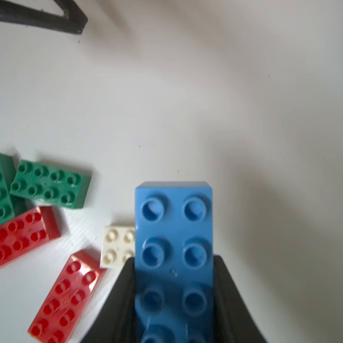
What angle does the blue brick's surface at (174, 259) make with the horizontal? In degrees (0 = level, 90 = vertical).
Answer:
7°.
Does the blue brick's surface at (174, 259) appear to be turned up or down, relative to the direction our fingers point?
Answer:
Up.
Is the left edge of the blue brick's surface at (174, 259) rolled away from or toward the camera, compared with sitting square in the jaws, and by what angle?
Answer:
1° away.
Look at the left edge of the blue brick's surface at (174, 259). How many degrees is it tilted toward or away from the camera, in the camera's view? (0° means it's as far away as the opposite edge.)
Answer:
0°.
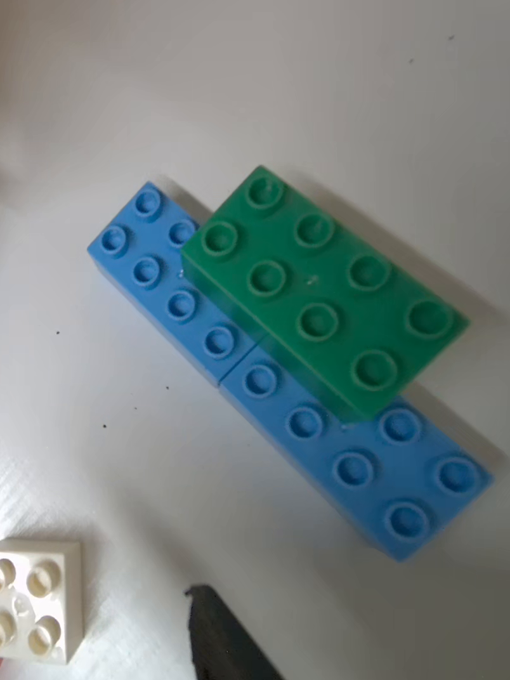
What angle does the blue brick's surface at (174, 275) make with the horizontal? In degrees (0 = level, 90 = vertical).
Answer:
1°.
